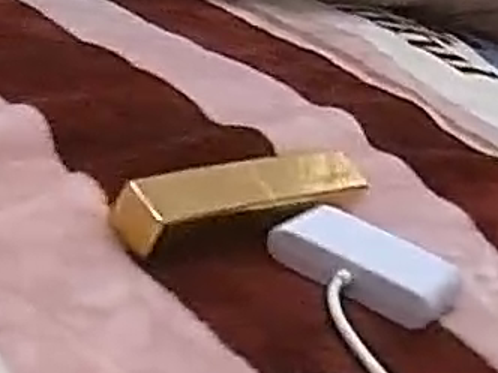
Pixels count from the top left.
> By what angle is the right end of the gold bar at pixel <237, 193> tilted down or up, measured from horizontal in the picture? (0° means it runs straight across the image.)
12 deg up.
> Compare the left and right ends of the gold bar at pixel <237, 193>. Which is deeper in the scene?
Right.
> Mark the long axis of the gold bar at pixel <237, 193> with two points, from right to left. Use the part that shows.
<364, 170> and <110, 221>
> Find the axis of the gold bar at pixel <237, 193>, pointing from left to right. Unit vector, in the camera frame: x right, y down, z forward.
(0.71, -0.15, 0.69)
